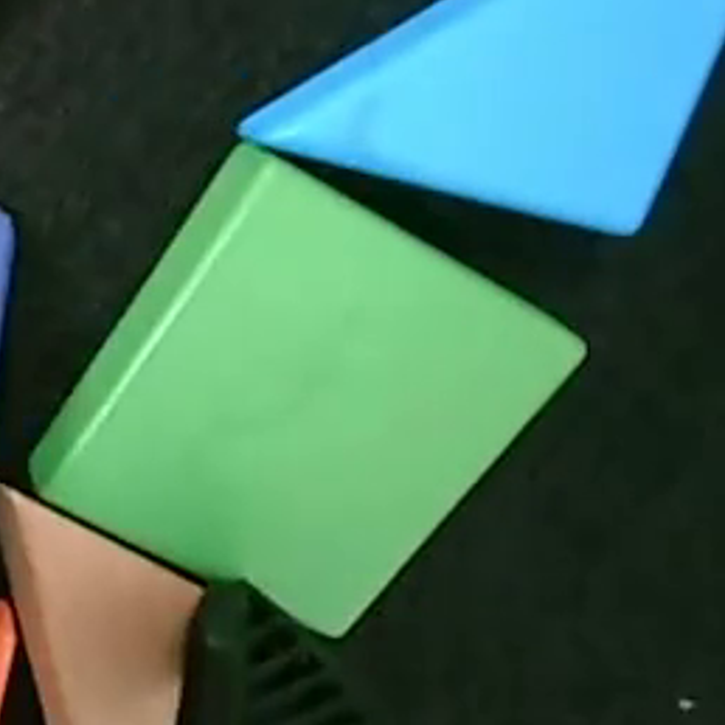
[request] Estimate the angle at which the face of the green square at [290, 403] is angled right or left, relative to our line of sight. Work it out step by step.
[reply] Normal (right, down, forward): x=0.34, y=0.30, z=-0.89
Result: 18 degrees right.
